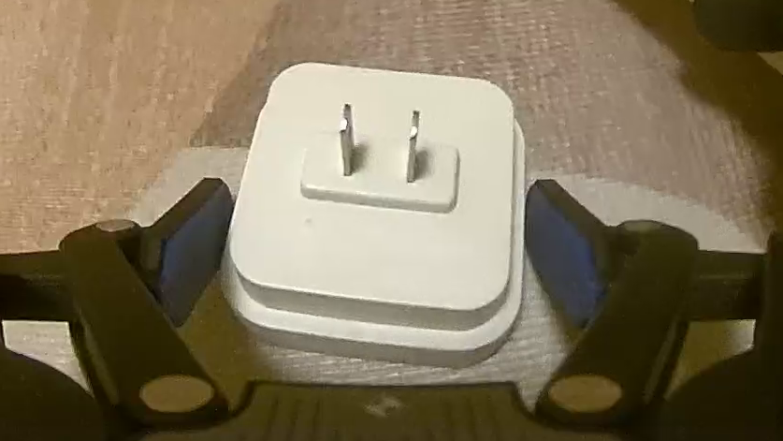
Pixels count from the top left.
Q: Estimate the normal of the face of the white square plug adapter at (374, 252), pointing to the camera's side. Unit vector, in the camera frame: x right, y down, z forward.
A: [0.01, -0.45, -0.89]
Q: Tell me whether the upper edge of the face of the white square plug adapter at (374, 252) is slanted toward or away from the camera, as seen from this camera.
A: Away
